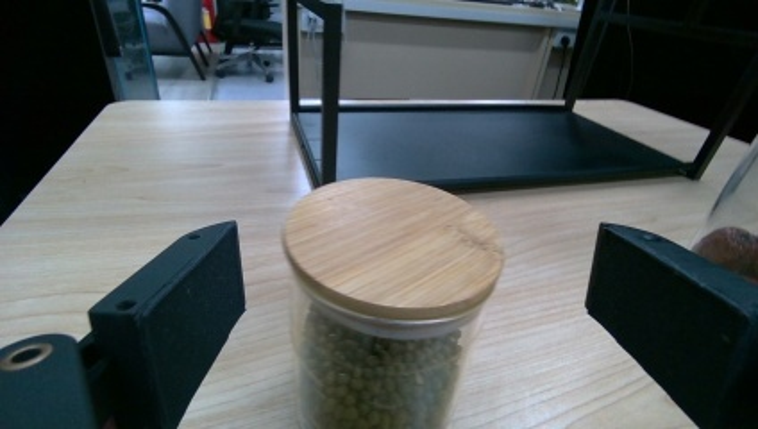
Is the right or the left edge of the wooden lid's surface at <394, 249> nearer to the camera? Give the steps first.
Normal (right, down, forward): [0.09, -0.84, -0.54]
Result: Left

